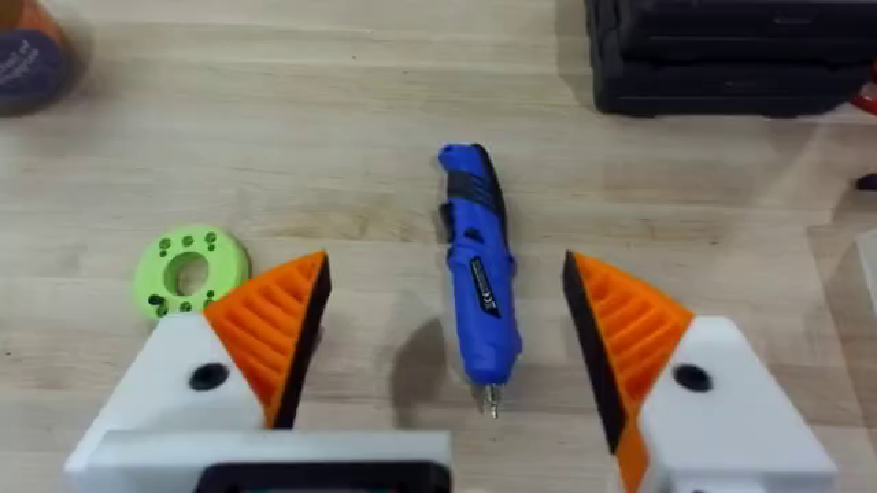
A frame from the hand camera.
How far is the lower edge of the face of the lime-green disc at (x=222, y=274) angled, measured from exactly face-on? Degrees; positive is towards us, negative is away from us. 16
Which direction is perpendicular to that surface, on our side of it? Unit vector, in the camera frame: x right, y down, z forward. [-0.03, -0.30, -0.95]
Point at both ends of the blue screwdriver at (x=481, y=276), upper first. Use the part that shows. (x=469, y=141) and (x=495, y=417)
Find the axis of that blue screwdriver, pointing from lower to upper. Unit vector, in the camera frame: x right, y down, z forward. [-0.06, -0.94, 0.34]
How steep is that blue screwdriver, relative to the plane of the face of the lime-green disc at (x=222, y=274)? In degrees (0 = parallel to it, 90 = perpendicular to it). 3°
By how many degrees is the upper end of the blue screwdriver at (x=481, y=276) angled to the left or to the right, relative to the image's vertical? Left by 5°
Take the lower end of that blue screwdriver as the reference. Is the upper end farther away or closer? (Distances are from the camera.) Farther away
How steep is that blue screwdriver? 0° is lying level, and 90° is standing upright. 3°
